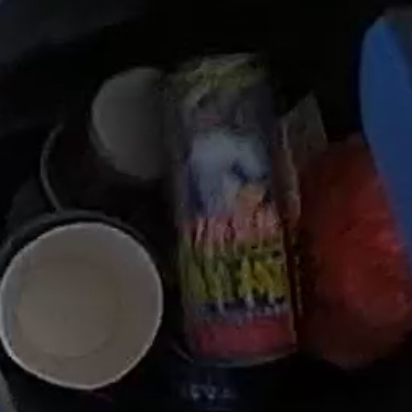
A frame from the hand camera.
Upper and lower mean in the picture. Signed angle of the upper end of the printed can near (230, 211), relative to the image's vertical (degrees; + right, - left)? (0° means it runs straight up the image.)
-5
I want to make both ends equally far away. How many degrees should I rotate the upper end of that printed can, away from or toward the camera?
Turn it 4 degrees away from the camera.
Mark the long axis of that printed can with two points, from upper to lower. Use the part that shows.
(216, 56) and (243, 366)
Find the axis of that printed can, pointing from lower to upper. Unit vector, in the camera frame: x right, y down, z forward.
x=-0.09, y=-0.99, z=-0.05
